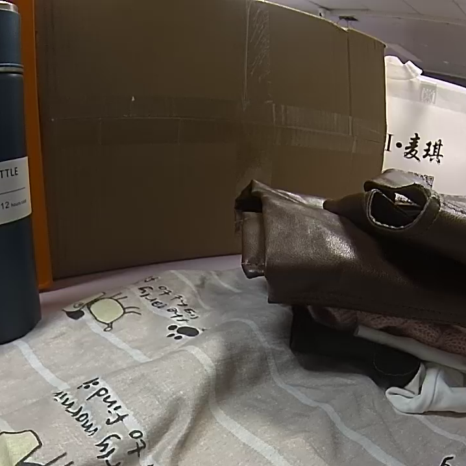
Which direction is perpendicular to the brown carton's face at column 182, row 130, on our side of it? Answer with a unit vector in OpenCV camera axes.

[0.58, 0.19, -0.79]

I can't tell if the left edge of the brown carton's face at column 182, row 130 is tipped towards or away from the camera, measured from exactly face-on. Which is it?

Towards.

